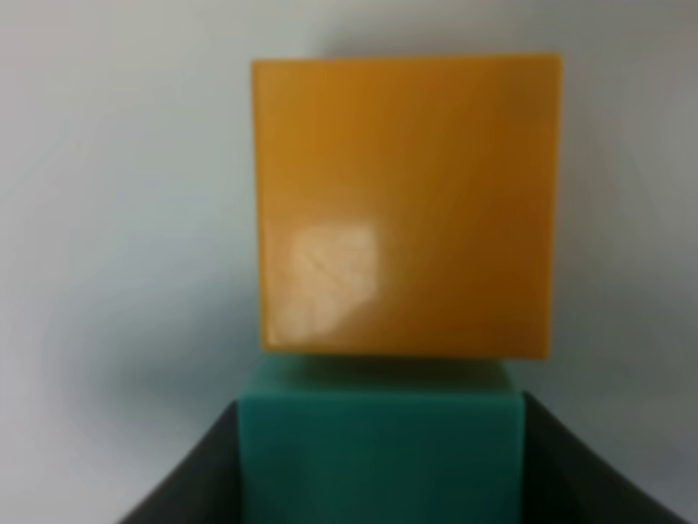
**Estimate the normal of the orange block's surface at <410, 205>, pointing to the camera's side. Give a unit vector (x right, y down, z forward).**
(-0.12, 0.13, -0.98)

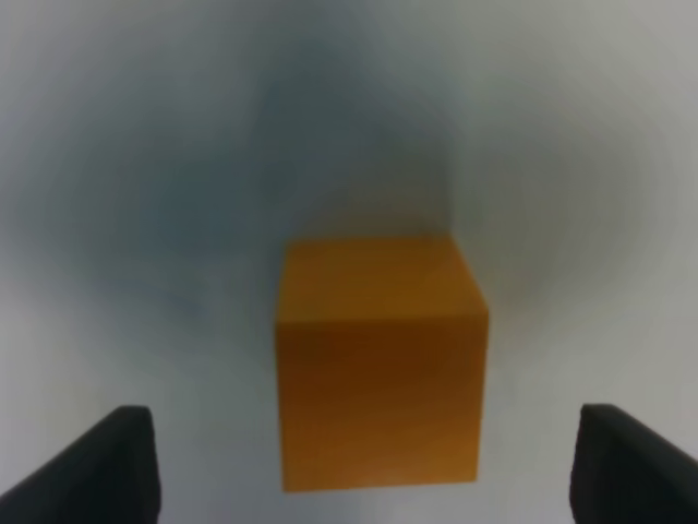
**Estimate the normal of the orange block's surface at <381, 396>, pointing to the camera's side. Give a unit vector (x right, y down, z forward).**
(0.07, 0.40, -0.91)

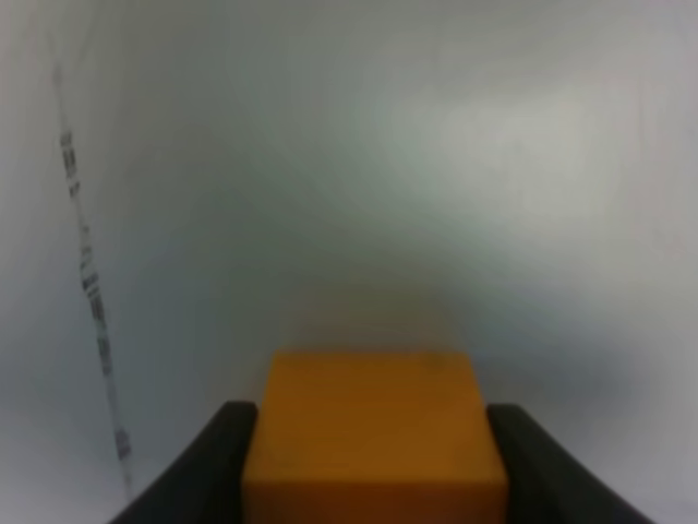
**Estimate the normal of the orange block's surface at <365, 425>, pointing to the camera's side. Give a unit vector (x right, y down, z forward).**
(0.03, -0.95, -0.32)

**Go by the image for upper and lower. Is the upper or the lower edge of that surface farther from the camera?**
The upper edge

